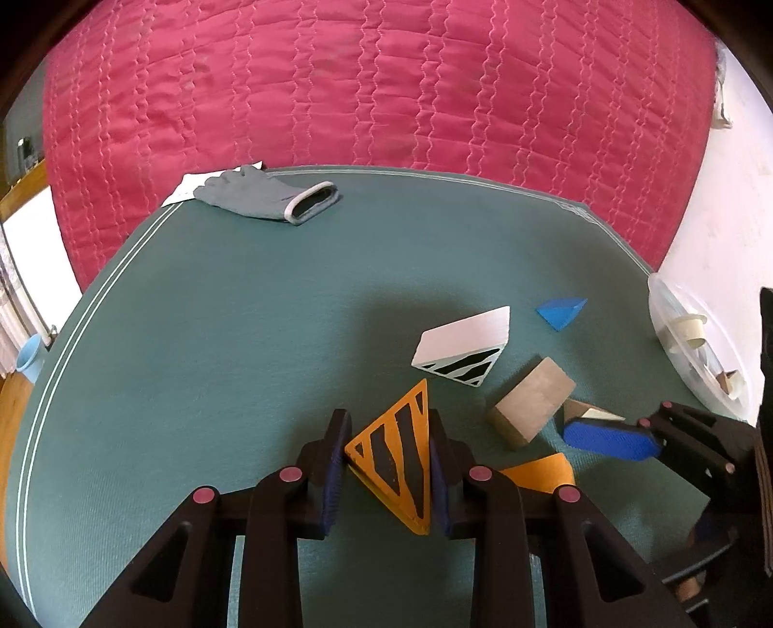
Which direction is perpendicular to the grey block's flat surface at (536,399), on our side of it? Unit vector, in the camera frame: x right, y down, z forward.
[0.10, -0.70, -0.71]
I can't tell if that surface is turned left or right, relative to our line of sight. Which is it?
right
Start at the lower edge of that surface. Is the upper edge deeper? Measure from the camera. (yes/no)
yes
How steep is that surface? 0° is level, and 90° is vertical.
2 degrees
